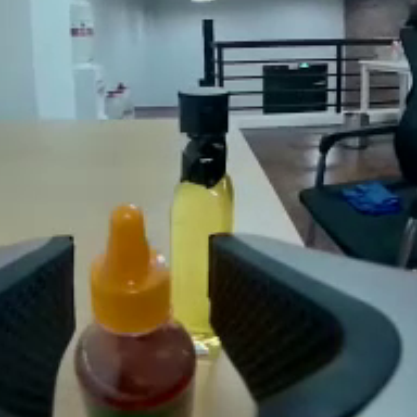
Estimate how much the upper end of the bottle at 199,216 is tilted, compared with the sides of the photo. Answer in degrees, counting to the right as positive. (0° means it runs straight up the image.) 6
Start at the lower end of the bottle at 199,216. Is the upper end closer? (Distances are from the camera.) yes
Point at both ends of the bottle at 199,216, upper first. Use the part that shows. 208,89 and 182,352
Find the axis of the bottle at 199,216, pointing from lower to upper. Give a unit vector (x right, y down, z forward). x=0.09, y=-0.92, z=-0.39
